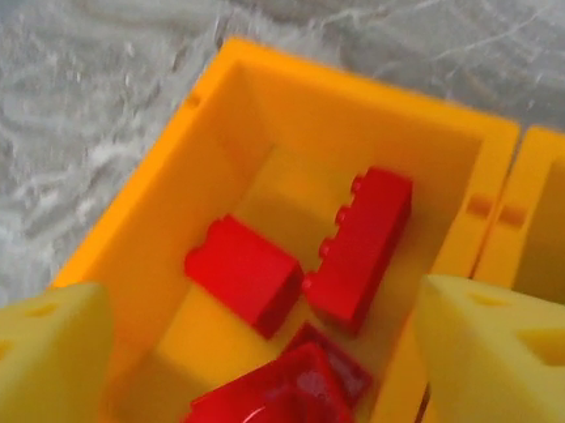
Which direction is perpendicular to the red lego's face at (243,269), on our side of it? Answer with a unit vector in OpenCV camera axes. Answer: (-0.19, -0.37, -0.91)
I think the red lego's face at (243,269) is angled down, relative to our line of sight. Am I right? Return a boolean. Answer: False
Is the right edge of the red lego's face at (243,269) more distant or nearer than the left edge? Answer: Nearer
